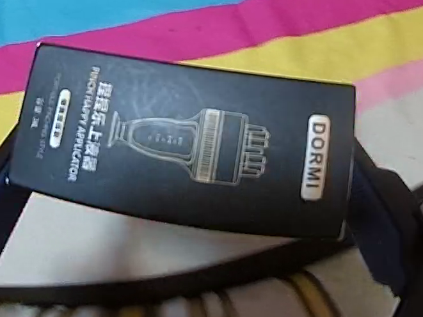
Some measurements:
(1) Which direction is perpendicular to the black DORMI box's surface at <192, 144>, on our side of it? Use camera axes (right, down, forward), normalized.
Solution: (0.01, -0.06, -1.00)
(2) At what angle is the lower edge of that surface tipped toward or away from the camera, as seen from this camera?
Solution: toward by 5°
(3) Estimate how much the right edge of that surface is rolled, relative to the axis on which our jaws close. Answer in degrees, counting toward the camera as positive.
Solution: 3
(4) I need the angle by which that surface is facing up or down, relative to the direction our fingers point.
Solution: up by 38°
